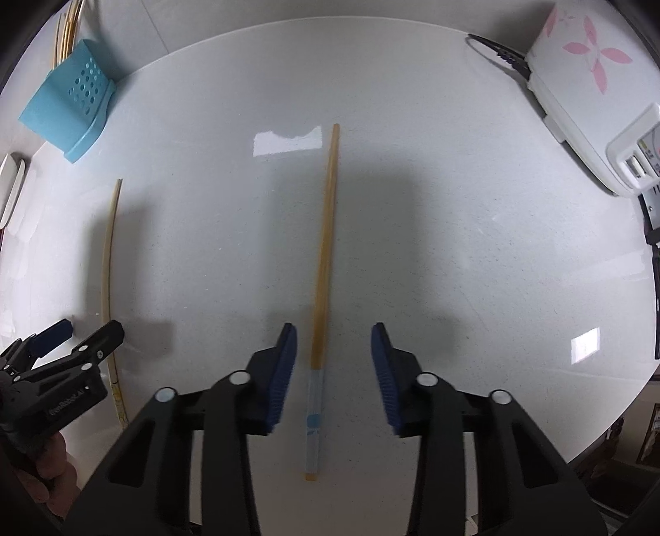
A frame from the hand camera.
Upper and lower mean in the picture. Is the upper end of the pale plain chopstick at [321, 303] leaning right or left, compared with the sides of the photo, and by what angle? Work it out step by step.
Ends: upper [336, 124]; lower [311, 480]
Result: 4° right
